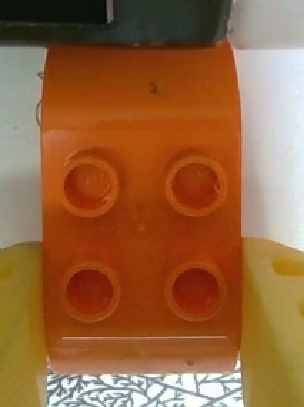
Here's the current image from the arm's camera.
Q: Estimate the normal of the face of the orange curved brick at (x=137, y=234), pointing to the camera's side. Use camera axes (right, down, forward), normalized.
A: [0.01, 0.30, -0.95]
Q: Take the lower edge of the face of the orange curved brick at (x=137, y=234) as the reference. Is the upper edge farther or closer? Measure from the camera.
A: Closer
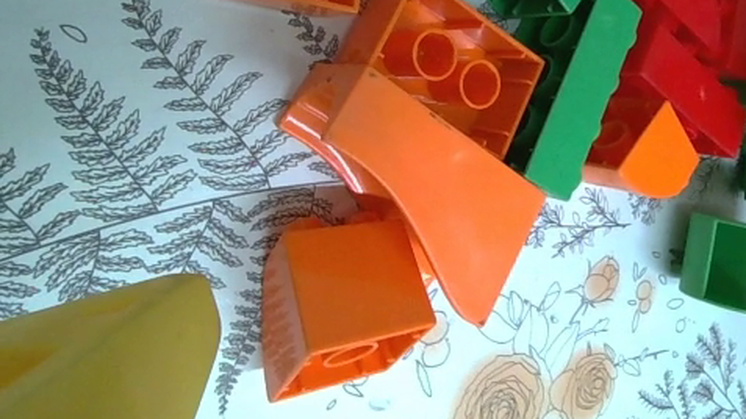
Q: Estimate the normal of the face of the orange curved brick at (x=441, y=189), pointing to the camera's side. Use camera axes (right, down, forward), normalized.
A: [0.44, 0.21, -0.88]
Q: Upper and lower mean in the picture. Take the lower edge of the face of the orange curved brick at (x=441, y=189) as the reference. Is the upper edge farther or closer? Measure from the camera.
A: Closer
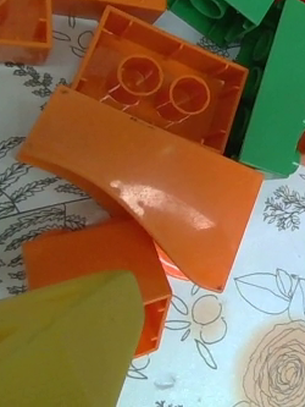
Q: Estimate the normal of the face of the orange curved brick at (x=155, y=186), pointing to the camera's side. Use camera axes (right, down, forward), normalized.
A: [0.25, 0.01, -0.97]
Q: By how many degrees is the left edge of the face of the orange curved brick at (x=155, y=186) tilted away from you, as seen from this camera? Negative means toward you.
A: -15
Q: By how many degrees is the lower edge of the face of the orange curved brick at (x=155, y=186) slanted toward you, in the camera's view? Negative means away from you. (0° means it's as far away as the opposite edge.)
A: 1
